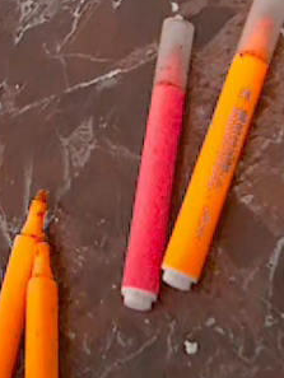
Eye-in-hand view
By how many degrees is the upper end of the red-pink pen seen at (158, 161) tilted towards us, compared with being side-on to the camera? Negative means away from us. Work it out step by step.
Ends: upper (180, 17); lower (136, 309)
Axis, lower to upper (right, down, forward): x=0.17, y=-0.91, z=0.37
Result: -24

